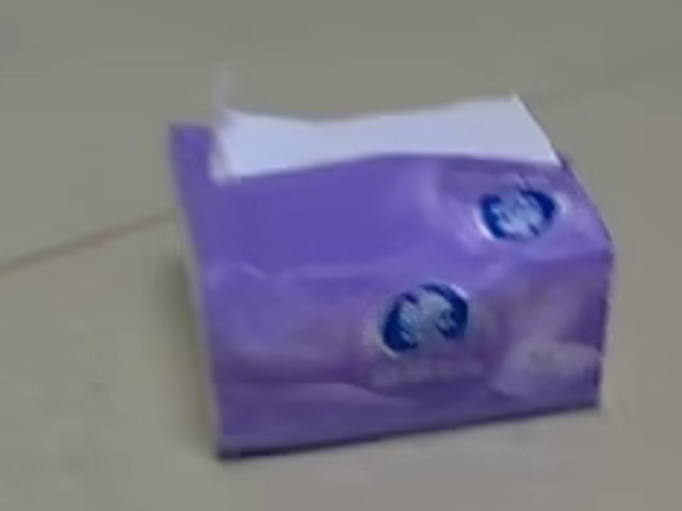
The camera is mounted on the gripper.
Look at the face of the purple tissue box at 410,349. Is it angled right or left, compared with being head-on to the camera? right
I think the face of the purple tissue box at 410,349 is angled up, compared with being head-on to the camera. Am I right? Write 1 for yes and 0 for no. 0
